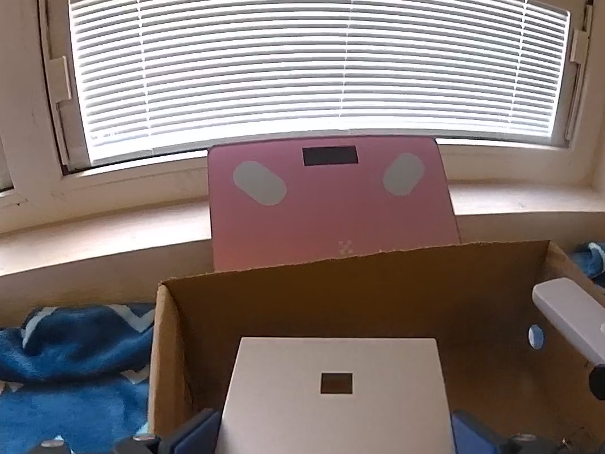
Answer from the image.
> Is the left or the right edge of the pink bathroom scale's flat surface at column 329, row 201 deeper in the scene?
right
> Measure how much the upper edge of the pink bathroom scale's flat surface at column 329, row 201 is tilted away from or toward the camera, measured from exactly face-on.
away by 24 degrees
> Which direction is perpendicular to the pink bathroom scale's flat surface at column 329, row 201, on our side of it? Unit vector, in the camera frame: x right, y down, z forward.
x=0.10, y=-0.35, z=-0.93
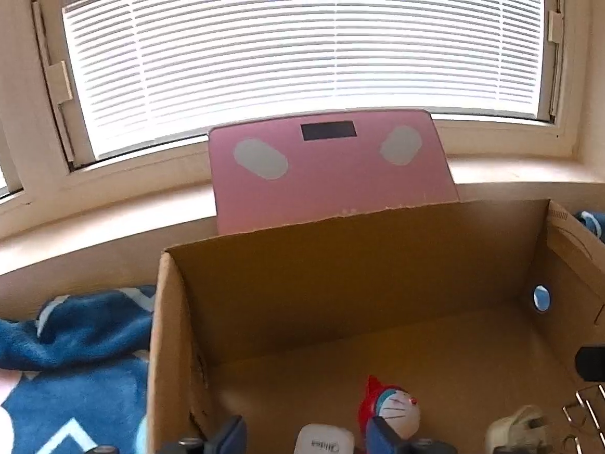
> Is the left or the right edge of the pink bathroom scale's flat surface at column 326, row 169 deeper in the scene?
right
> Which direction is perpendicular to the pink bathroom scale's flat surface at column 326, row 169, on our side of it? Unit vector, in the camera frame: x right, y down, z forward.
x=0.07, y=-0.36, z=-0.93
